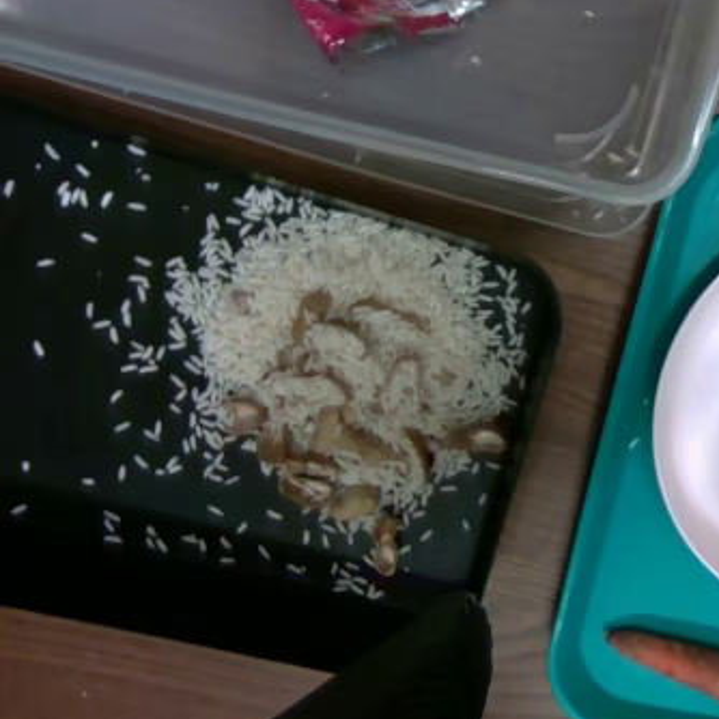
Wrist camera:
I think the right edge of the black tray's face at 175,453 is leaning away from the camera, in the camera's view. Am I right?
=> No
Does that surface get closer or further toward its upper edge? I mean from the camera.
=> Closer
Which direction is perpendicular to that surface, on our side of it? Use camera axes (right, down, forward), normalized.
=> x=-0.34, y=0.20, z=-0.92
